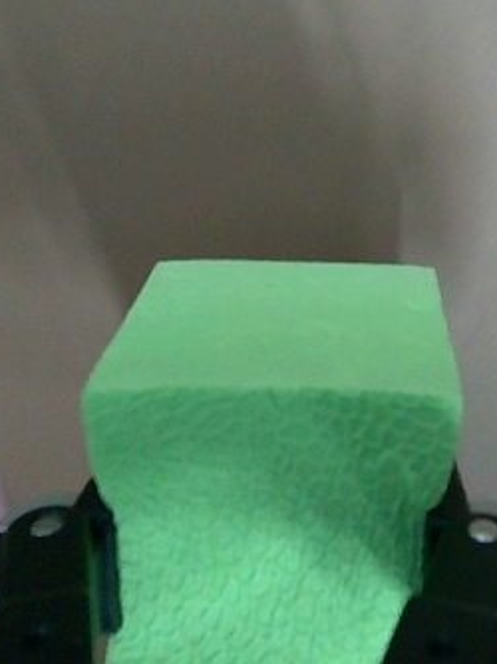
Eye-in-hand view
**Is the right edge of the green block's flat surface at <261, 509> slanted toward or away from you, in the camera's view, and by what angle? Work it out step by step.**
Normal (right, down, forward): x=-0.08, y=0.35, z=-0.93
Result: Toward me by 4°.

